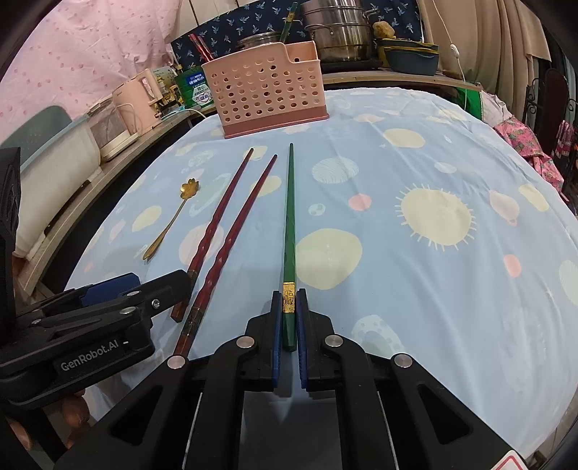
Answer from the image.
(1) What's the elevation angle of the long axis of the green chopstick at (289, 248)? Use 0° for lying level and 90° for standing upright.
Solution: 1°
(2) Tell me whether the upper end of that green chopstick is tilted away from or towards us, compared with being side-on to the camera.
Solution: away
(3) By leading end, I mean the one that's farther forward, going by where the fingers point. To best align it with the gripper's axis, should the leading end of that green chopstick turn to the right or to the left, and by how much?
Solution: turn it 1° left
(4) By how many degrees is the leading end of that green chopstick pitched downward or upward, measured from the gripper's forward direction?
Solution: 32° up
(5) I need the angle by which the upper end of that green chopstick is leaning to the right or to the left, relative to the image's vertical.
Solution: 1° right
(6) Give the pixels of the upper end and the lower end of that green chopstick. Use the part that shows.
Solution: (291, 143) and (288, 352)
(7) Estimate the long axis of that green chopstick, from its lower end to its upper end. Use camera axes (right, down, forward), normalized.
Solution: (0.01, -0.71, 0.71)
